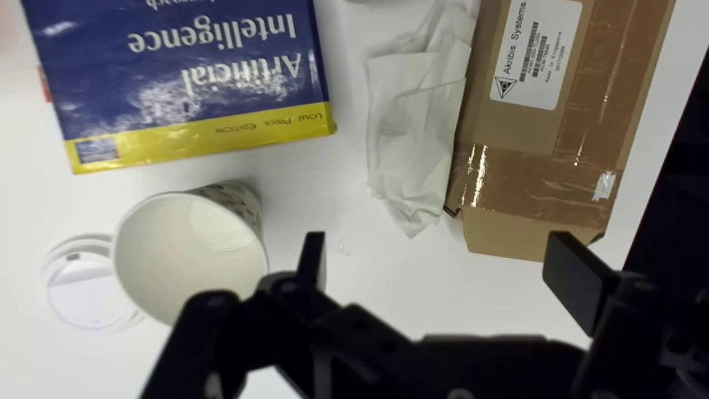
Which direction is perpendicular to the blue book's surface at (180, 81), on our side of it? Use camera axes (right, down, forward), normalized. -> x=0.14, y=0.21, z=-0.97
